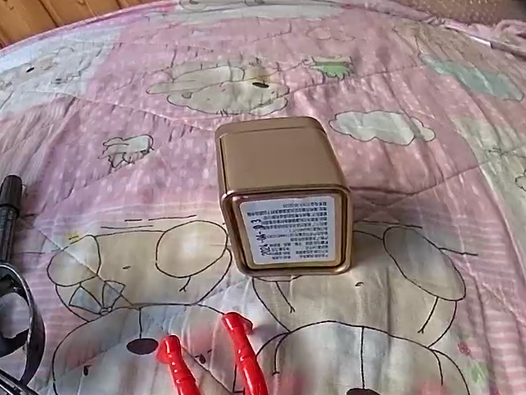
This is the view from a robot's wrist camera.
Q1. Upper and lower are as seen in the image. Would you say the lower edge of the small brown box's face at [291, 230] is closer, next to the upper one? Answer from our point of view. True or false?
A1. false

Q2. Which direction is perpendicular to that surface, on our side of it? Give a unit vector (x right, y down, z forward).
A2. [0.09, 0.61, -0.79]

